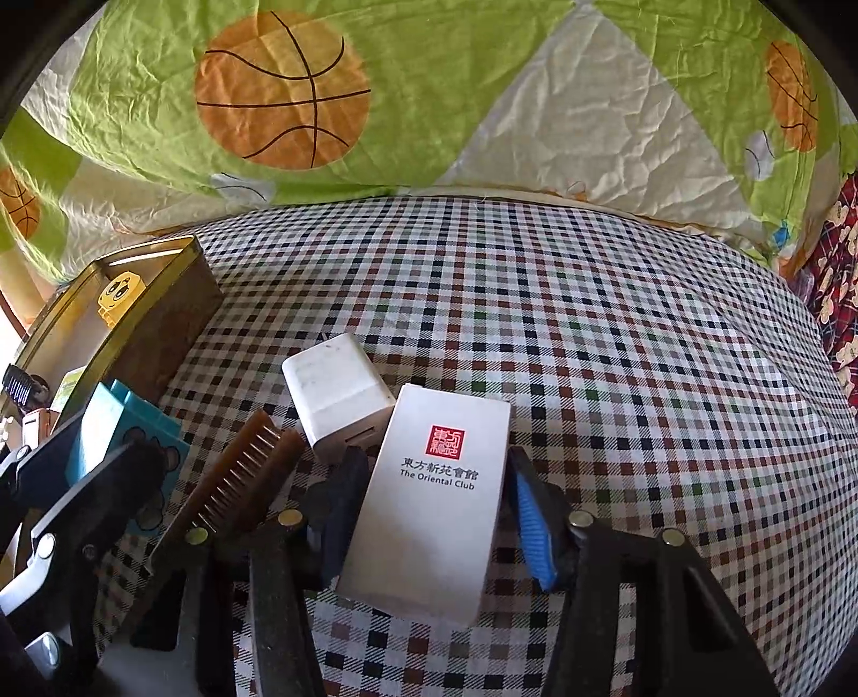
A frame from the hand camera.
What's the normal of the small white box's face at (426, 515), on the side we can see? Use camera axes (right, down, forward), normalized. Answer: x=-0.03, y=-0.64, z=-0.77
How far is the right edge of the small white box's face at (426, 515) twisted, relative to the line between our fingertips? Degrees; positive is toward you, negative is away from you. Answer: 1
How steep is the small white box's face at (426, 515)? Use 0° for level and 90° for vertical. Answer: 1 deg
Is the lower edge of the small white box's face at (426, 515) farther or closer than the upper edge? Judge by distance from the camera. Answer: Closer
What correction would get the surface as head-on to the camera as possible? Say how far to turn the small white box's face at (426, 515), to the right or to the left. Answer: Turn it 2 deg right
